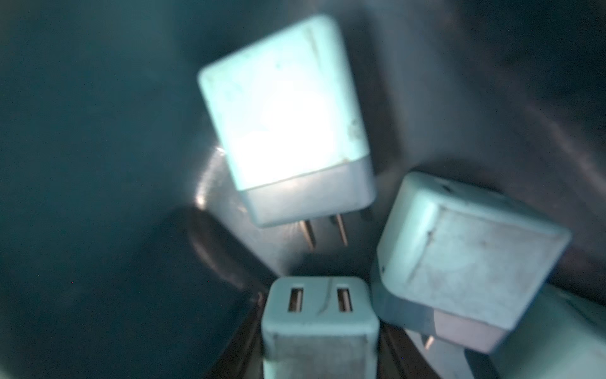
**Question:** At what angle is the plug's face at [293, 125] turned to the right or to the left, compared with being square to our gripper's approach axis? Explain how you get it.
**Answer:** Normal (right, down, forward): [-0.18, 0.32, -0.93]
Fingers: [0.04, -0.44, 0.90]
Result: 8° left

